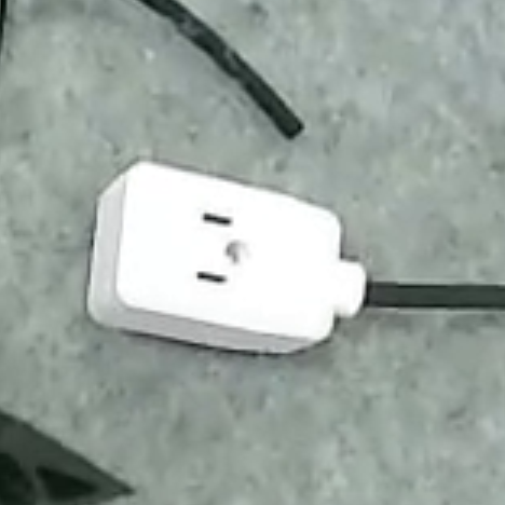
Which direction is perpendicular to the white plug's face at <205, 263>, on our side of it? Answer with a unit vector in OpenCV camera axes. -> [0.46, -0.27, -0.84]
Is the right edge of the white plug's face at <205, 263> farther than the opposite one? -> yes
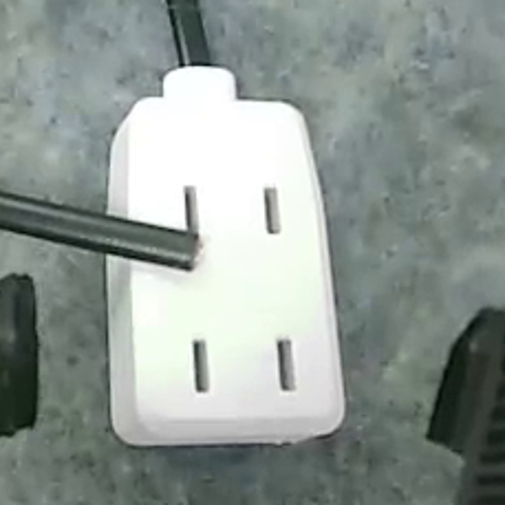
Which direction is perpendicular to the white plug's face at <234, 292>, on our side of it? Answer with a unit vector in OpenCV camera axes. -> [0.22, -0.20, -0.95]
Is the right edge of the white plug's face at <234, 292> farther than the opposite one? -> yes
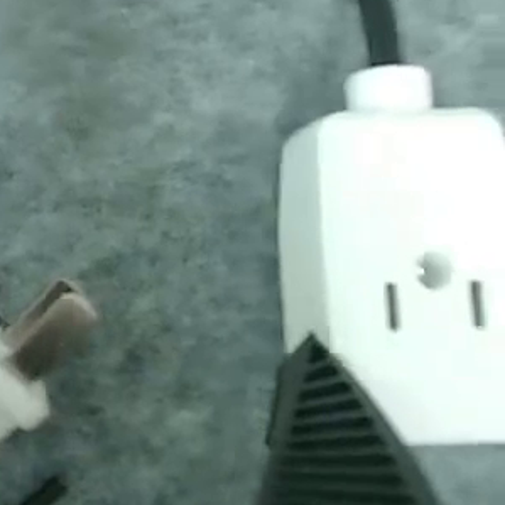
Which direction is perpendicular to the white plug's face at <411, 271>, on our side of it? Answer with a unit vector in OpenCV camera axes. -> [0.30, -0.10, -0.95]
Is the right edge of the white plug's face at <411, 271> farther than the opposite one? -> yes
